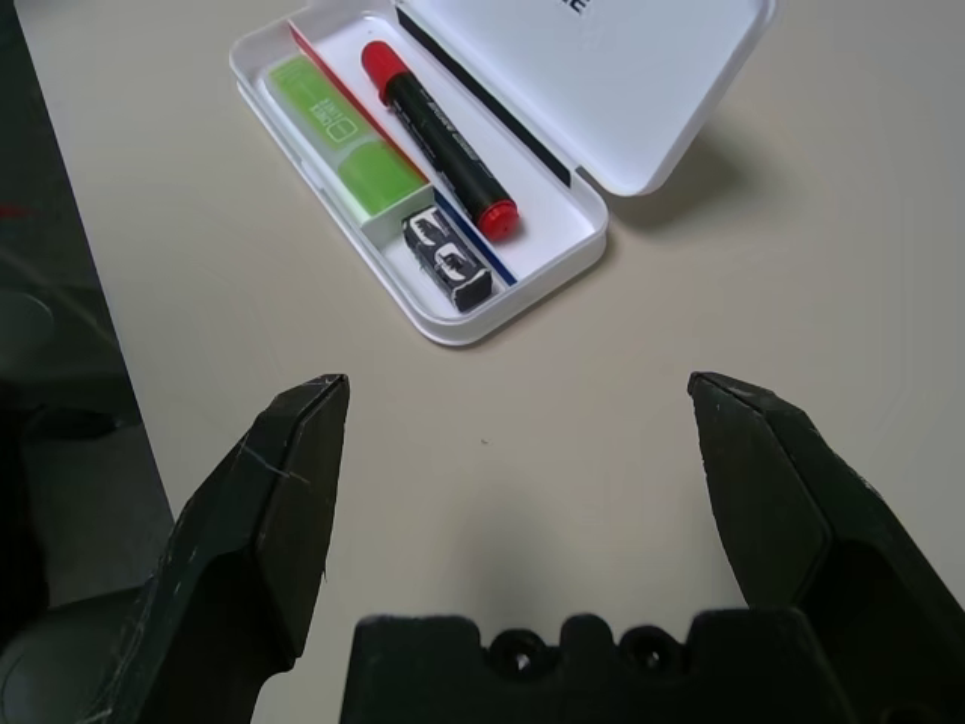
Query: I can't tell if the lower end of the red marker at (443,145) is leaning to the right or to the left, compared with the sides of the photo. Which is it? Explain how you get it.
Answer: Ends: lower (510,234); upper (368,46)
Result: right
